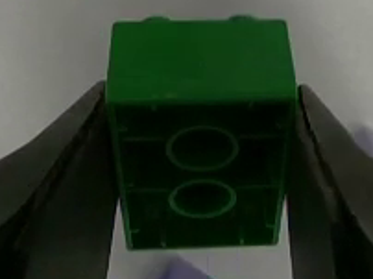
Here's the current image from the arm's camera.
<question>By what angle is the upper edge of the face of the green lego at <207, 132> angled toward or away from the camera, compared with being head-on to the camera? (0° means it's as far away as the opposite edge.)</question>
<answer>Toward by 54 degrees.</answer>
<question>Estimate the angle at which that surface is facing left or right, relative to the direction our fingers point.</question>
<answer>Right by 2 degrees.</answer>
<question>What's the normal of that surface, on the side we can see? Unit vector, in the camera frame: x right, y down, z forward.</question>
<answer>x=-0.01, y=0.82, z=-0.58</answer>
